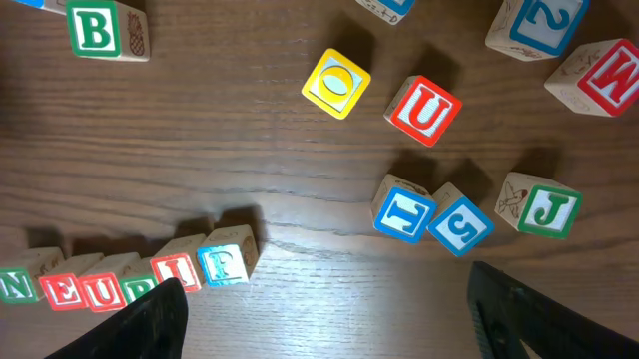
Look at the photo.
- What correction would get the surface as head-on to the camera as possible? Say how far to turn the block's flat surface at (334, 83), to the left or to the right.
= turn it right by 1°
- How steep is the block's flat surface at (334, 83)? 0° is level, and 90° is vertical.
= 1°
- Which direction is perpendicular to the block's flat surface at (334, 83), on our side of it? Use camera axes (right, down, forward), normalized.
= [-0.07, 0.27, -0.96]
